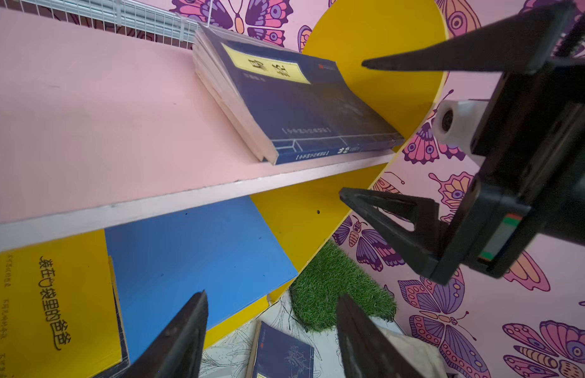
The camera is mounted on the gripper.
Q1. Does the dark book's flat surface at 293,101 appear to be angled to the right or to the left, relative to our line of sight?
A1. Right

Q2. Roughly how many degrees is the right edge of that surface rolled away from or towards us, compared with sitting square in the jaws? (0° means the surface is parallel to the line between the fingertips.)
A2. Away by 25°

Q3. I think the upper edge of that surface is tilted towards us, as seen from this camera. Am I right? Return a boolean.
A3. False

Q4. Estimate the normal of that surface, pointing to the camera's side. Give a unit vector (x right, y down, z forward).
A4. x=0.48, y=-0.59, z=-0.65

